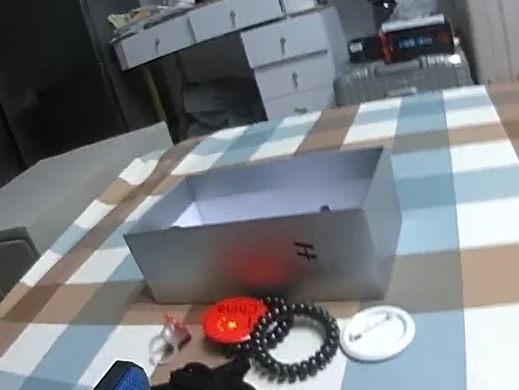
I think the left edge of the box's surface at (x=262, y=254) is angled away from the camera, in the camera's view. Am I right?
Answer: yes
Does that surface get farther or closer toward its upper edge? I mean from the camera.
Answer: closer
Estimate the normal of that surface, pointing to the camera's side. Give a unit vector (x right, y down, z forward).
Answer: [-0.37, 0.45, -0.81]
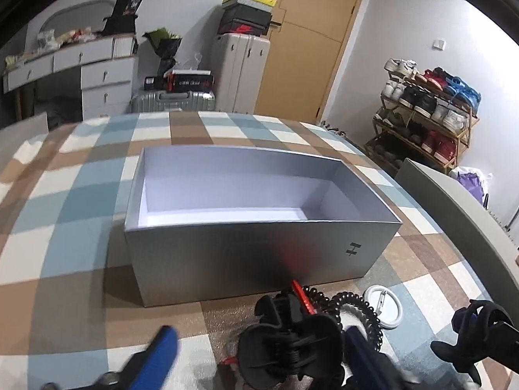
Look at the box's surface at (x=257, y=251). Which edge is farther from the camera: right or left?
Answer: right
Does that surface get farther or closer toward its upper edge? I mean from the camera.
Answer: closer
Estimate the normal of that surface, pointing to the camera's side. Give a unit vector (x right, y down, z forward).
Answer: [0.29, 0.55, -0.78]
